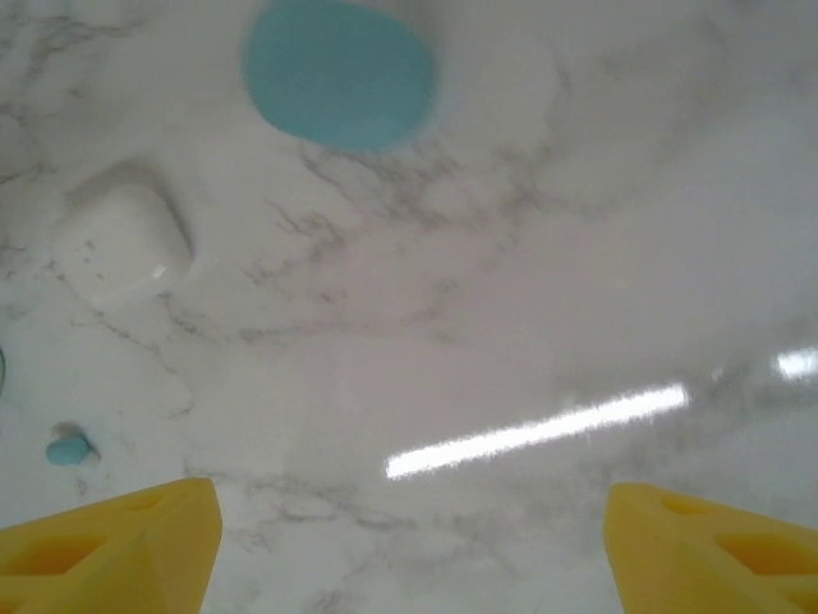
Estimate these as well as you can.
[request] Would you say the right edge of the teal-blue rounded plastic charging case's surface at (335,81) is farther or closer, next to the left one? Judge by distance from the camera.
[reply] Closer.
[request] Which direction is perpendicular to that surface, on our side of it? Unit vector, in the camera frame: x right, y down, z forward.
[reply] x=-0.29, y=0.34, z=-0.90
